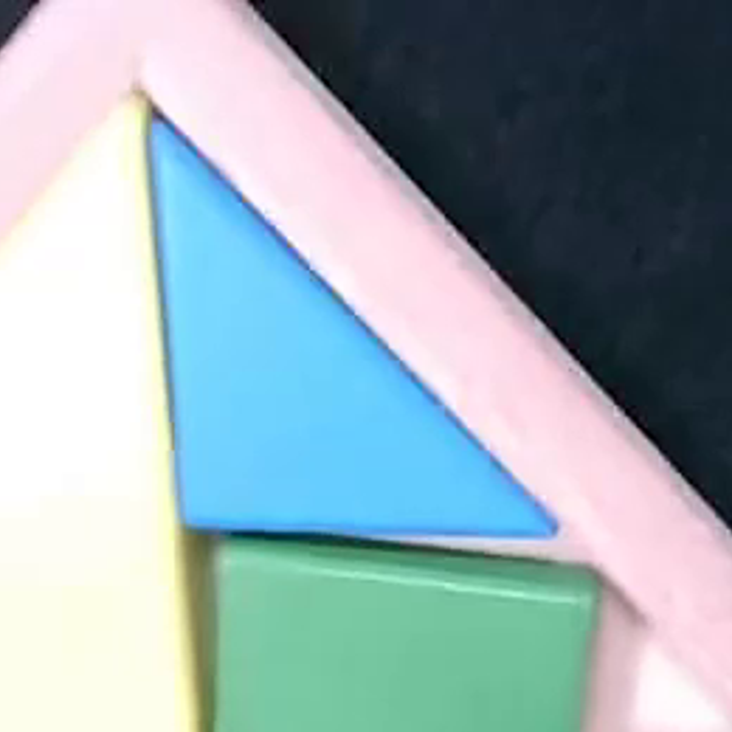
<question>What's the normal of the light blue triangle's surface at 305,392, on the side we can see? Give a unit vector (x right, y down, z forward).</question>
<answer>x=-0.16, y=0.13, z=-0.98</answer>
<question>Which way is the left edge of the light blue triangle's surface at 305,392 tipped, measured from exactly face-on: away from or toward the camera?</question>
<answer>Away from the camera</answer>
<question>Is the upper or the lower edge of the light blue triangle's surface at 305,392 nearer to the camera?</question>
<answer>The upper edge</answer>
